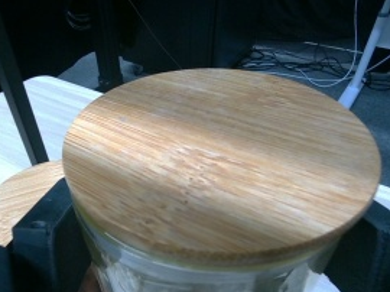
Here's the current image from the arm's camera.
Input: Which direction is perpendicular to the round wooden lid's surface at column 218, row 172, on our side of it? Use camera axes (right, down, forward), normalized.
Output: (0.03, -0.76, -0.64)
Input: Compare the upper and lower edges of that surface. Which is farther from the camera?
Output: upper
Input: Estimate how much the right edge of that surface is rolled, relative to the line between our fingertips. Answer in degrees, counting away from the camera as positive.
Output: -1
